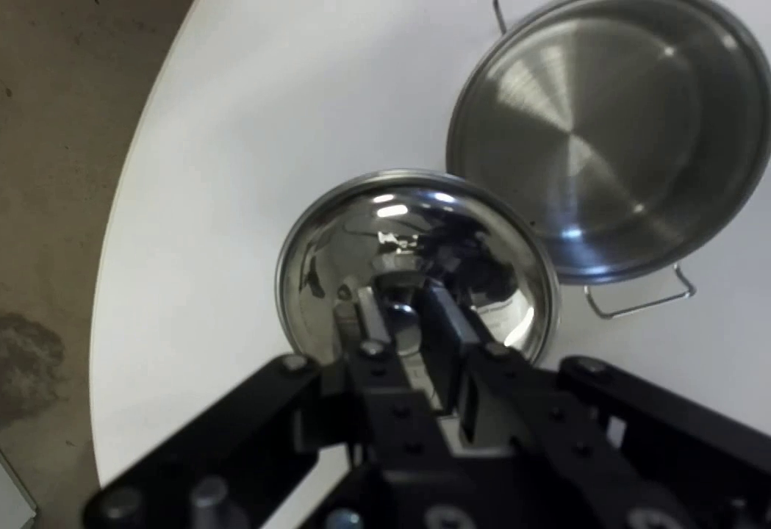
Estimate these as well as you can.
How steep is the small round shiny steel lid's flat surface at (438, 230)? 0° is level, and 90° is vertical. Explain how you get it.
Normal (right, down, forward): x=-0.06, y=0.23, z=-0.97
Up: x=-0.10, y=0.34, z=-0.93
Result: 7 degrees
